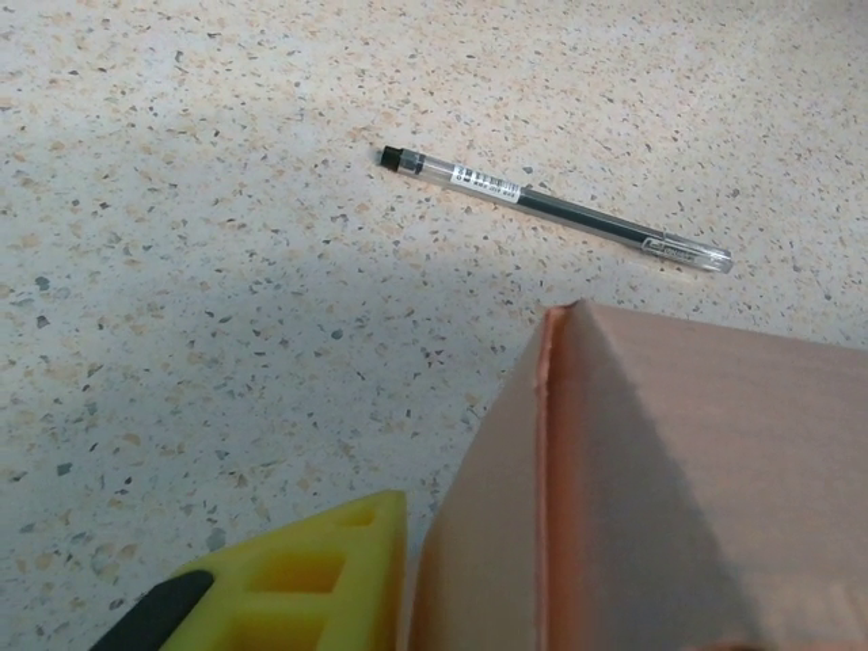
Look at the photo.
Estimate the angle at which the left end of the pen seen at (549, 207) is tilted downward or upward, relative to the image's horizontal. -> 18 degrees upward
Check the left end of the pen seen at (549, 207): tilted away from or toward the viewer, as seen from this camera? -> Toward the viewer
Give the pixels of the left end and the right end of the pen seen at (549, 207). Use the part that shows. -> (382, 152) and (730, 268)
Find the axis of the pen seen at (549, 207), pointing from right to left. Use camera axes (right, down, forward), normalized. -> (-0.95, -0.27, -0.15)
